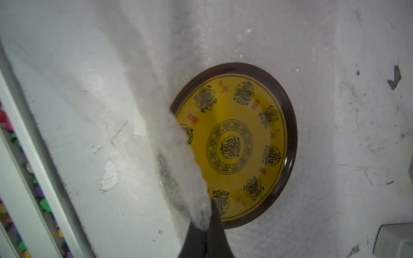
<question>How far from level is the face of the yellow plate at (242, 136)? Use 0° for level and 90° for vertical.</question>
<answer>4 degrees</answer>
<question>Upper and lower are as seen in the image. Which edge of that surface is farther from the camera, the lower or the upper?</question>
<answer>Lower</answer>
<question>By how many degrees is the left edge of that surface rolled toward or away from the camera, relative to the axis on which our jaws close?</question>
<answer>Toward by 11 degrees</answer>
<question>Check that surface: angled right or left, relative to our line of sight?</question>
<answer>Right</answer>
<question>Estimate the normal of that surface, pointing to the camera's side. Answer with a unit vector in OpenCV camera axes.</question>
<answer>(0.19, 0.10, -0.98)</answer>
